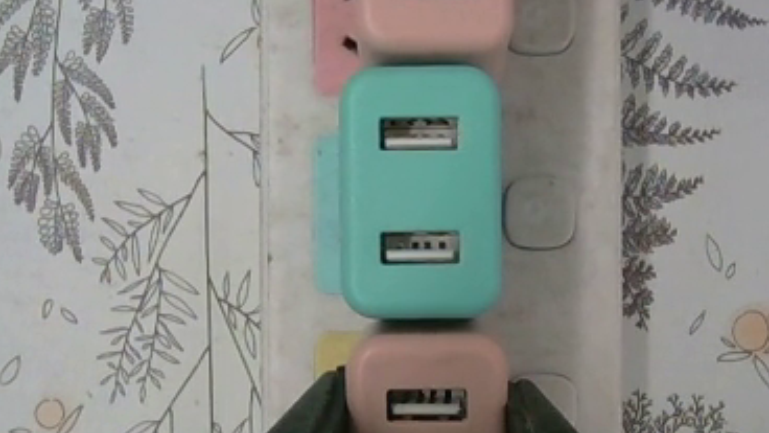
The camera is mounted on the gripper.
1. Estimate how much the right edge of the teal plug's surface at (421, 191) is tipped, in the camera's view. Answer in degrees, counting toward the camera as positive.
0
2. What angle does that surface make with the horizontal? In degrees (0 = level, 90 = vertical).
0 deg.
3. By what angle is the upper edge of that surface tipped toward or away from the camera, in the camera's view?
Away from the camera by 7 deg.
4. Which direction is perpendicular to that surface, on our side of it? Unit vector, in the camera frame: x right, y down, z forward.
[-0.04, -0.09, -1.00]
